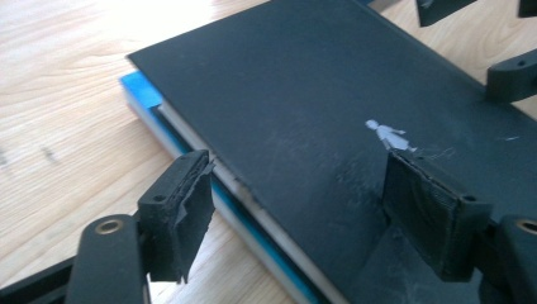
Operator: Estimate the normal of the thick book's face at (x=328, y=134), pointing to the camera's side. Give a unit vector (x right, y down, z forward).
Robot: x=0.09, y=-0.48, z=-0.87
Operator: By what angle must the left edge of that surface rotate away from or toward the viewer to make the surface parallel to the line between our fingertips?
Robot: Turn it away from the viewer by 5°
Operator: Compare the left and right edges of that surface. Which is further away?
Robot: Right
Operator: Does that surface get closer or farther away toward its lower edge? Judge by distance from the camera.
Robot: Closer
